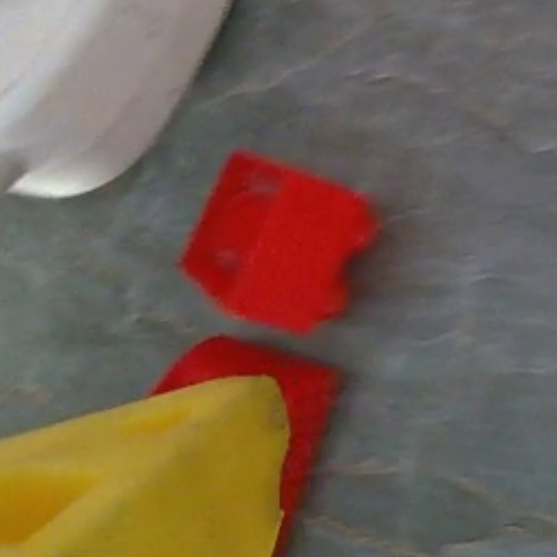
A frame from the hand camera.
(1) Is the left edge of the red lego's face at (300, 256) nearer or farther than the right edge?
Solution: Nearer.
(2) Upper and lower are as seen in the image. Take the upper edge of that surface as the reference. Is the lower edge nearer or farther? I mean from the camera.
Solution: Farther.
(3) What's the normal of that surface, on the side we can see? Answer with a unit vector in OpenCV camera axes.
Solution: (0.30, 0.24, -0.92)
